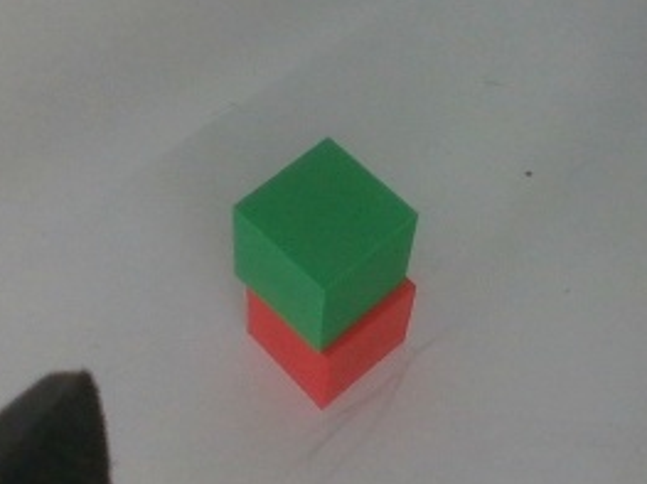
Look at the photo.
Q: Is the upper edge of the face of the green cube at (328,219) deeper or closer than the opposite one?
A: Deeper.
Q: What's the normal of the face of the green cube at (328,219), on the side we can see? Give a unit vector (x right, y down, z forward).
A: [0.08, -0.41, -0.91]
